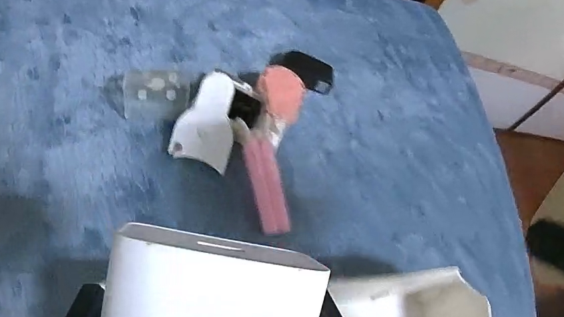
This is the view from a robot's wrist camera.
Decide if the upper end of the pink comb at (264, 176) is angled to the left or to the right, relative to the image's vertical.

to the left

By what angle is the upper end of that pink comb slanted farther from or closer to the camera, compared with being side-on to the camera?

5 deg farther from the camera

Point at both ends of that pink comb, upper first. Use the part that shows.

(247, 118) and (280, 234)

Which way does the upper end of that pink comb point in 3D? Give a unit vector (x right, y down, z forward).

[-0.28, -0.95, 0.12]

